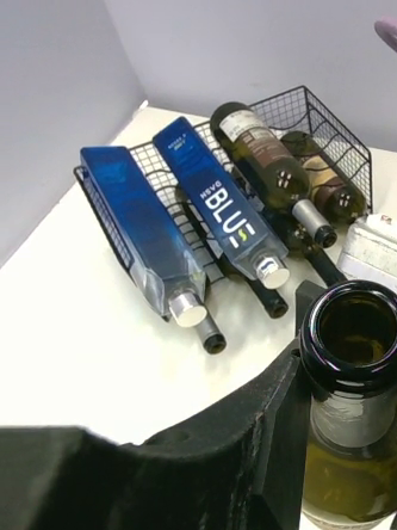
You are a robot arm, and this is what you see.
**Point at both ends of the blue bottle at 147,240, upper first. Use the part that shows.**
90,145 and 197,325

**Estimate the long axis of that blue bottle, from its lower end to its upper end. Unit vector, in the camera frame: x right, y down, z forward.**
(-0.40, -0.67, 0.63)

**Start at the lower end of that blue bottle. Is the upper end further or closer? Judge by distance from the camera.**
further

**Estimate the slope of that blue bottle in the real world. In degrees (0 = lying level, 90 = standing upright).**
2°

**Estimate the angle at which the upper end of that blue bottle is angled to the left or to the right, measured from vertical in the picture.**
31° left

